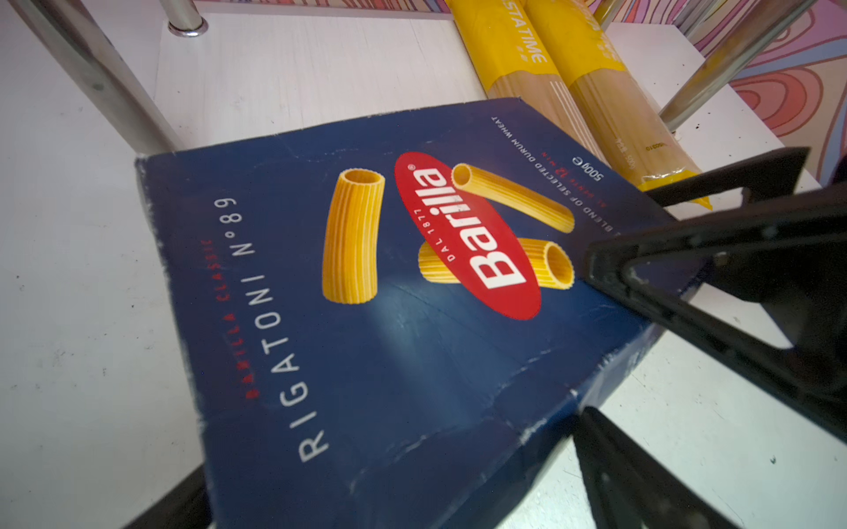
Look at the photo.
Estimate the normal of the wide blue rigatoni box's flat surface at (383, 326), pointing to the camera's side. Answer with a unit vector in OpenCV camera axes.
x=0.18, y=-0.59, z=-0.79
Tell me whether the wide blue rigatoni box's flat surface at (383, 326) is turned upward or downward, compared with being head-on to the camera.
up
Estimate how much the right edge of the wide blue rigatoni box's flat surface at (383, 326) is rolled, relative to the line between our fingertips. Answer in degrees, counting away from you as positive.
10
